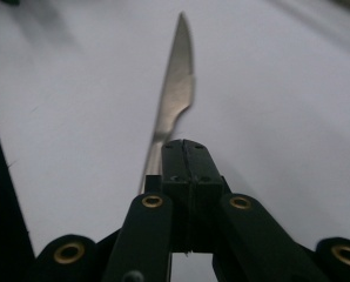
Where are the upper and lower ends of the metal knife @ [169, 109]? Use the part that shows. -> [194, 16] and [146, 194]
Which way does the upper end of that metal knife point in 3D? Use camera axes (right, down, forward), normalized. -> (0.21, -0.87, 0.44)
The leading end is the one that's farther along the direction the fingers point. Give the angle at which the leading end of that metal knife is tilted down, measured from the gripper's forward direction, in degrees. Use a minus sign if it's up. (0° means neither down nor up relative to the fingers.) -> -47
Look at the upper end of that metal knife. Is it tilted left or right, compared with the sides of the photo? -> right
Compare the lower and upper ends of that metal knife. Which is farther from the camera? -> the upper end
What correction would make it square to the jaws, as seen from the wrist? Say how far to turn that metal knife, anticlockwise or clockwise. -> turn it anticlockwise by 19 degrees
